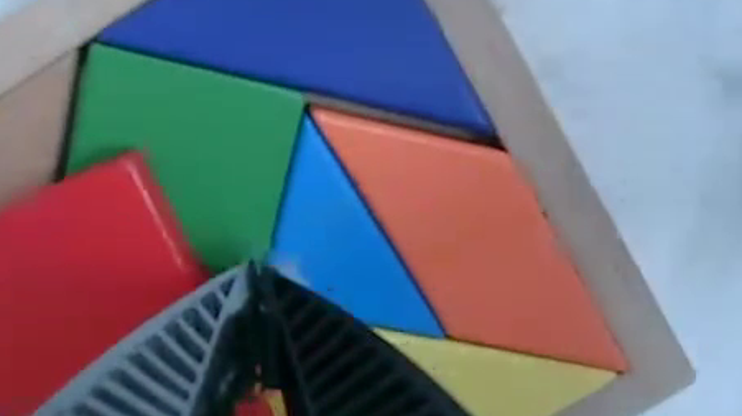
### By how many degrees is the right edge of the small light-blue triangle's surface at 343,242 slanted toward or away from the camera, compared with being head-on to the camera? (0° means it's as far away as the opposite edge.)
away from the camera by 5 degrees

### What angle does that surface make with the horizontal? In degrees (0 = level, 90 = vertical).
2 degrees

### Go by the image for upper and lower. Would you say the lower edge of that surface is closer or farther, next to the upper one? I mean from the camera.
farther

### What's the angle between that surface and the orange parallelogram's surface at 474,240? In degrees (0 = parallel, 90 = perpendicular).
2 degrees

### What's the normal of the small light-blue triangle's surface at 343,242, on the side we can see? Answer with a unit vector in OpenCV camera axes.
(0.12, 0.28, -0.95)

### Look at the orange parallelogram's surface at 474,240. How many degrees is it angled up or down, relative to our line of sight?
down by 19 degrees

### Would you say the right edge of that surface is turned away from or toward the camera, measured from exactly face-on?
away from the camera

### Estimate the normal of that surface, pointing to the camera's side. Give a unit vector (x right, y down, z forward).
(0.16, 0.28, -0.95)

